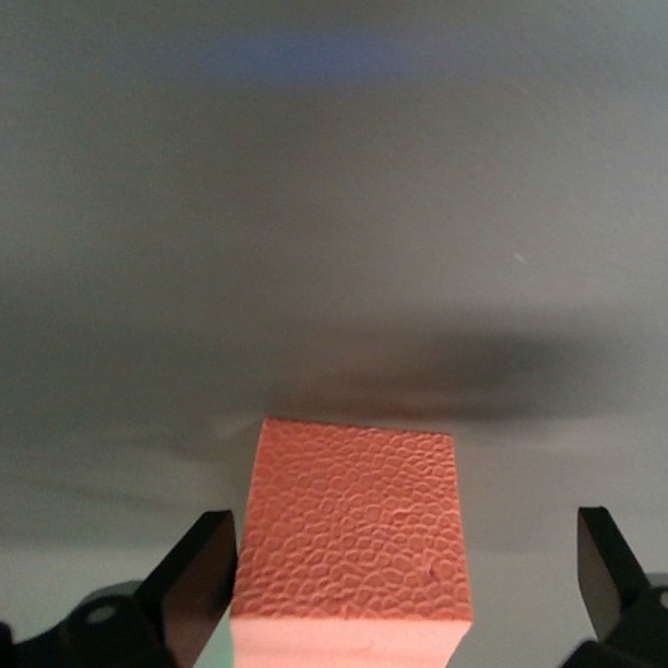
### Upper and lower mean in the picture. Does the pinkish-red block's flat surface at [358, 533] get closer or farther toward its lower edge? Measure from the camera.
closer

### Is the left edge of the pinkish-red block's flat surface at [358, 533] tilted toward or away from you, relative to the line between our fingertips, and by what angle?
toward me by 13 degrees

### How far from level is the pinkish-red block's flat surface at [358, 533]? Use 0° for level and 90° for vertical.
89 degrees

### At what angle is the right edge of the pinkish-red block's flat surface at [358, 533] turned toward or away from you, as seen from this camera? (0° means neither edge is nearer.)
away from me by 8 degrees

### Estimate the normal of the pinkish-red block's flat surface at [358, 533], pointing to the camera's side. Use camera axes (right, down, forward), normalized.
(0.10, -0.77, -0.63)

